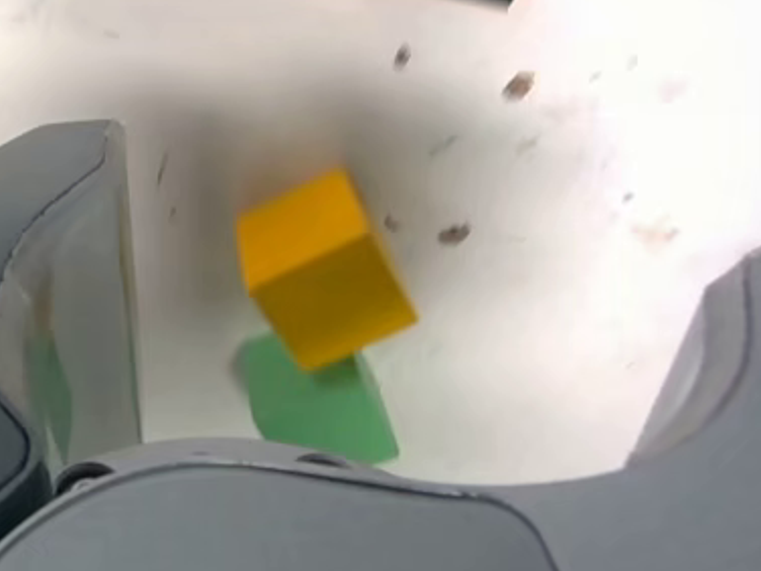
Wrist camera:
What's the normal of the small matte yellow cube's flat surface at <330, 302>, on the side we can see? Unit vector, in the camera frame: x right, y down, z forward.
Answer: [0.26, 0.55, -0.79]
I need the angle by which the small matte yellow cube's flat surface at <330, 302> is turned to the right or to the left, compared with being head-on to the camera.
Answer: 15 deg to the right.
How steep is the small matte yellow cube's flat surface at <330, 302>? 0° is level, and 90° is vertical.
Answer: 4 deg.
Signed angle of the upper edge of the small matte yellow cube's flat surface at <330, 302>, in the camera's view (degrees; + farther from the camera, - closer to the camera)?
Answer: -36
